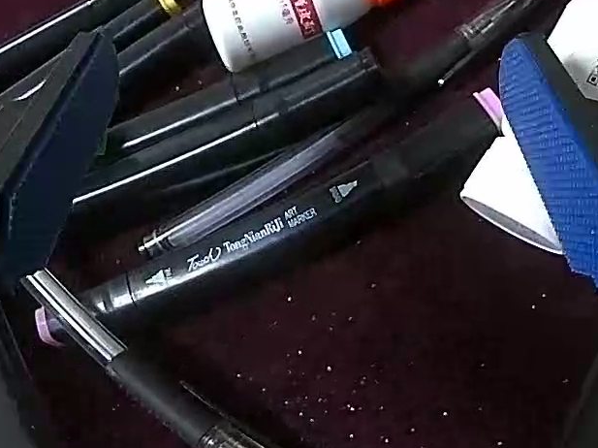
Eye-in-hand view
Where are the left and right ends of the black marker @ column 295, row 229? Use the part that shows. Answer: column 86, row 313 and column 492, row 116
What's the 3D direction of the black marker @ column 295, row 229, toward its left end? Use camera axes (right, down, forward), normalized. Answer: (-0.87, 0.46, 0.18)
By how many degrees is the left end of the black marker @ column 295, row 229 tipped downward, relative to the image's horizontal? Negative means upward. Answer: 26
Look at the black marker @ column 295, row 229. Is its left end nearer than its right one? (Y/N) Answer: N
